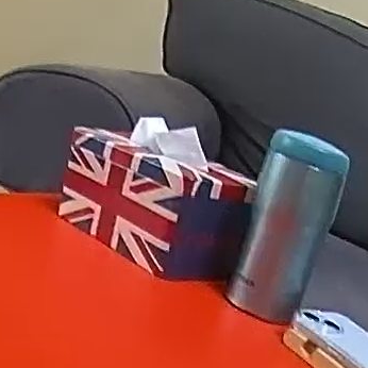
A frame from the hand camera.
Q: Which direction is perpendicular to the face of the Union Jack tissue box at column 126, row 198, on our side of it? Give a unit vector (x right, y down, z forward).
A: x=-0.70, y=-0.06, z=-0.71
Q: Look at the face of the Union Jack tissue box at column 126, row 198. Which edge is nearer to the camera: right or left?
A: The right edge
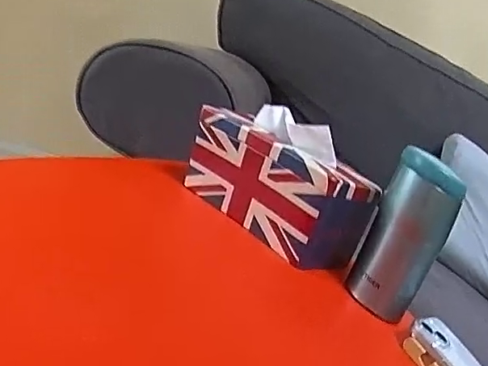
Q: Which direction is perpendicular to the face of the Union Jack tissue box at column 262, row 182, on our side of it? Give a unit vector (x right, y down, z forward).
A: x=-0.64, y=-0.01, z=-0.77
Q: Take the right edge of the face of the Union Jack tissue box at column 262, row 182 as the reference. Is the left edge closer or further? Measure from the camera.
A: Further
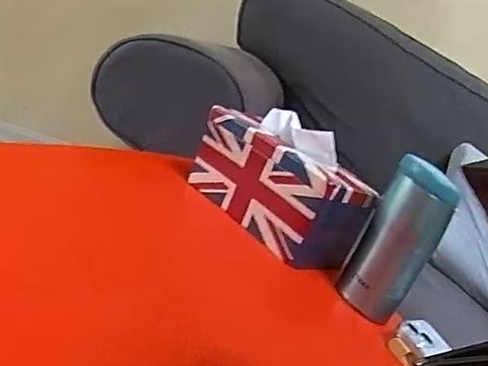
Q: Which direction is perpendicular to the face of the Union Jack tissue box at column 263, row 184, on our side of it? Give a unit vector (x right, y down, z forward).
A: x=-0.64, y=-0.05, z=-0.77
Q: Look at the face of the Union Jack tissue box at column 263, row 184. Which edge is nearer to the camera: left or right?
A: The right edge
